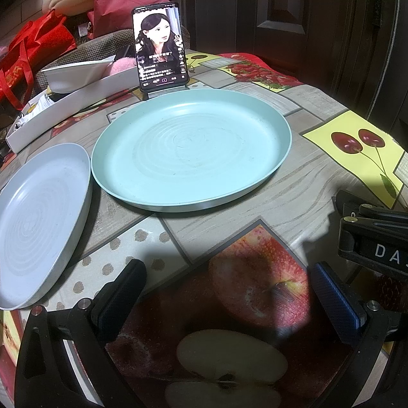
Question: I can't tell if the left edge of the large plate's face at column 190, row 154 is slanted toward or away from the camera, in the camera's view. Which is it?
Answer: Away from the camera.

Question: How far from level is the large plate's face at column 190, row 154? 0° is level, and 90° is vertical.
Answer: 0°.

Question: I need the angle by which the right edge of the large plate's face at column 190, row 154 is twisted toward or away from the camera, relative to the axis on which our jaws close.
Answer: 0°.

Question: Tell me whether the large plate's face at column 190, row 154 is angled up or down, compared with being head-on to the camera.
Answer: Up.

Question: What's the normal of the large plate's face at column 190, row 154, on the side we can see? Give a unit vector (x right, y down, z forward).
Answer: [-0.09, -0.56, -0.82]

